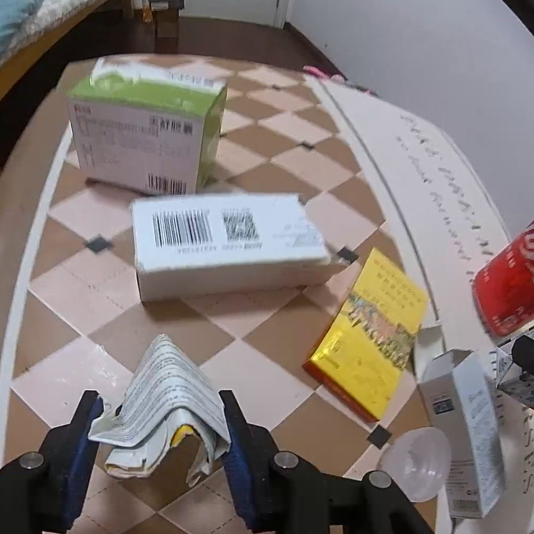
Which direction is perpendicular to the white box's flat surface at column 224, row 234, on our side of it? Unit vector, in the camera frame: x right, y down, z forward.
(0.29, -0.49, -0.82)
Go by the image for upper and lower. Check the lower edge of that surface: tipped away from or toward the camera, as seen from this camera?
Toward.
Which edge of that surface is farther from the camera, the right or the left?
Right.
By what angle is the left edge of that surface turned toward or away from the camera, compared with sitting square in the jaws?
Away by 1°.
